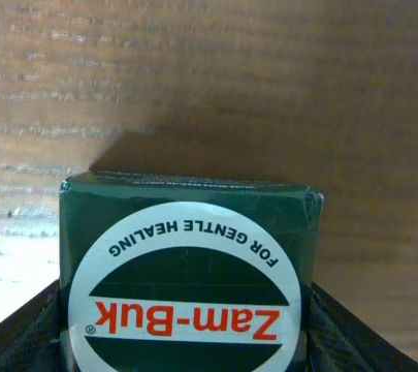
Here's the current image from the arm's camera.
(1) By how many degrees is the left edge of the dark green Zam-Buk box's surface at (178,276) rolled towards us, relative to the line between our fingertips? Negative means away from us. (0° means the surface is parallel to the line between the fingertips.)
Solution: 2
